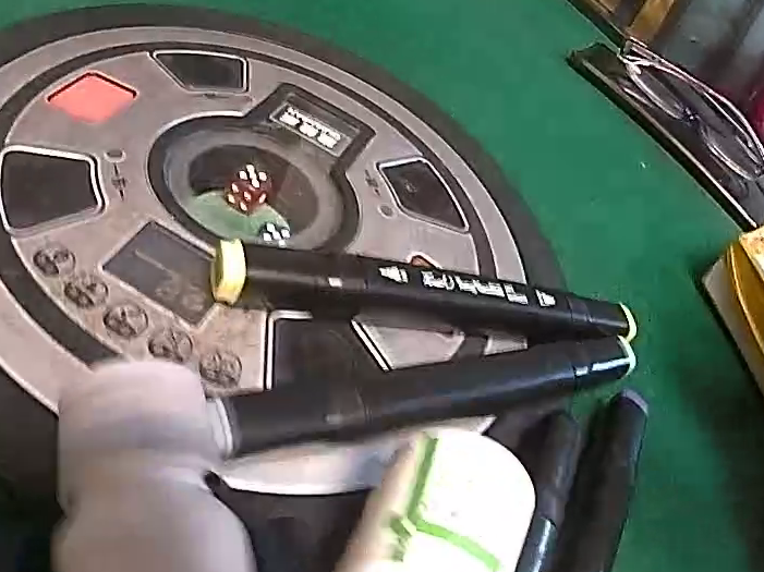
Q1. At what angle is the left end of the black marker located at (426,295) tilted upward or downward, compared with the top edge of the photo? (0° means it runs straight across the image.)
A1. Up by 8 deg

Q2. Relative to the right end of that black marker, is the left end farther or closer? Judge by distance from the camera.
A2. Closer

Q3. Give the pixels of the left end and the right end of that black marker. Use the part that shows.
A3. (211,270) and (636,328)

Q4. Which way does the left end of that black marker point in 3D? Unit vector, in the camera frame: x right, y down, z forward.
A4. [-0.89, -0.11, -0.45]

